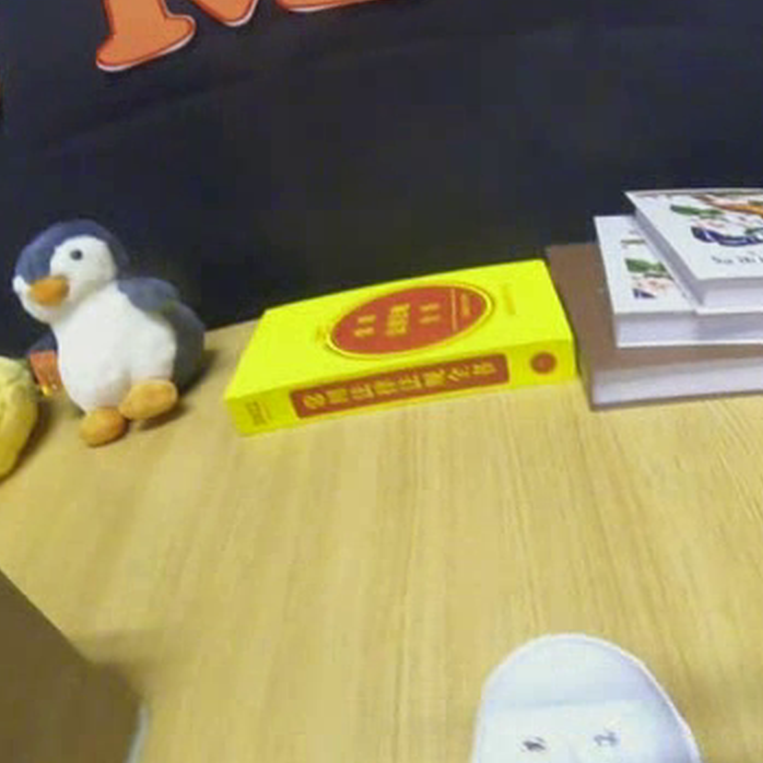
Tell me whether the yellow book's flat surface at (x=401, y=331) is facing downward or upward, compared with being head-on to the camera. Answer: upward
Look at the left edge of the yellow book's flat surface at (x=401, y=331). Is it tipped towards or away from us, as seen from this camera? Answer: away from us
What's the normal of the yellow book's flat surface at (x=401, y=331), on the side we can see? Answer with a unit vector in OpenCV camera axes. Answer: [-0.25, -0.83, -0.49]
